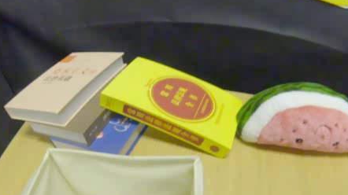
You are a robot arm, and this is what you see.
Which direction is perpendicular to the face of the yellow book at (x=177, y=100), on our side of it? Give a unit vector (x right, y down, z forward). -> [0.25, -0.70, -0.67]
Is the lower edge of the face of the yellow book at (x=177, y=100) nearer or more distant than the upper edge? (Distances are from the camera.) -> Nearer.
